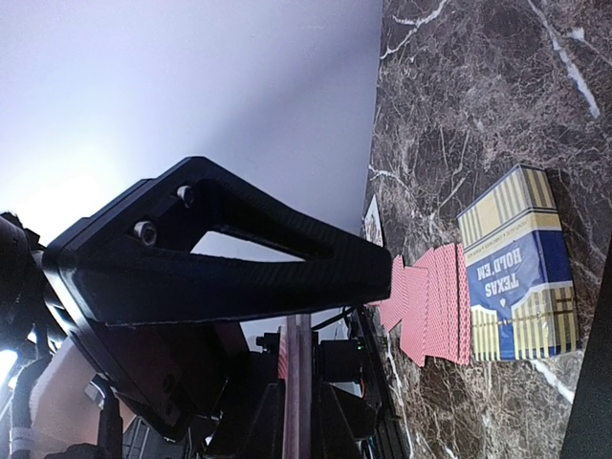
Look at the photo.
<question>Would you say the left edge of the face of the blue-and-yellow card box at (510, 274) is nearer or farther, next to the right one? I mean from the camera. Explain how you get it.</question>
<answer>Normal (right, down, forward): x=-1.00, y=-0.02, z=-0.08
Result: Farther.</answer>
